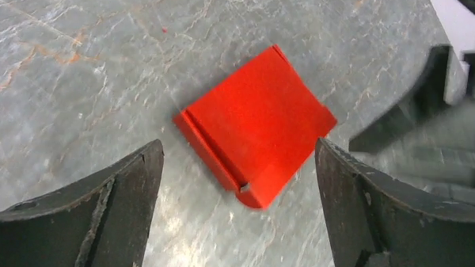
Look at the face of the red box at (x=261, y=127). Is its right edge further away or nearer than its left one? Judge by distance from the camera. further away
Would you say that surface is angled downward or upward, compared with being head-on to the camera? upward
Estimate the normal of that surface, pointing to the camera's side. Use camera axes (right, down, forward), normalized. x=0.42, y=-0.27, z=-0.86
